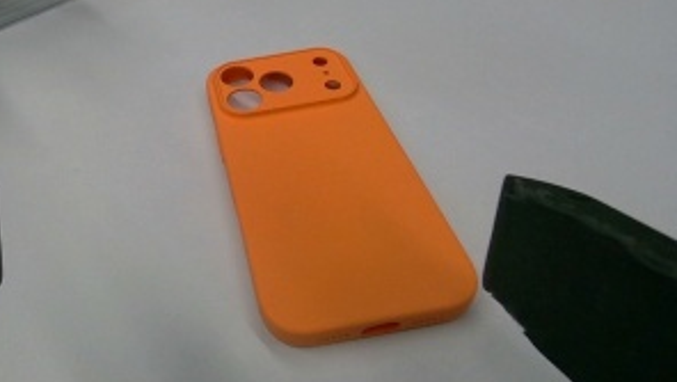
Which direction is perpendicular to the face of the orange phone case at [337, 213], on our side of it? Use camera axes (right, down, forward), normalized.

[0.08, -0.64, -0.77]

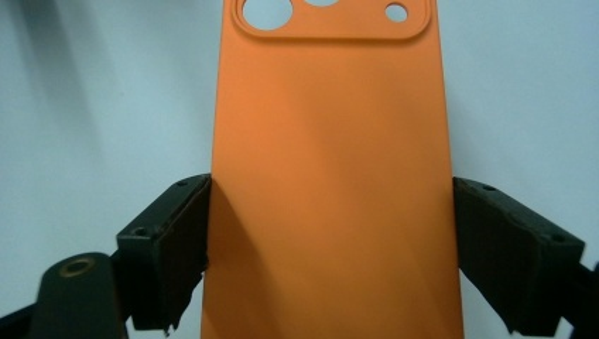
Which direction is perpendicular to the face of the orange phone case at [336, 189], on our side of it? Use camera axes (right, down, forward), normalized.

[-0.01, -0.19, -0.98]

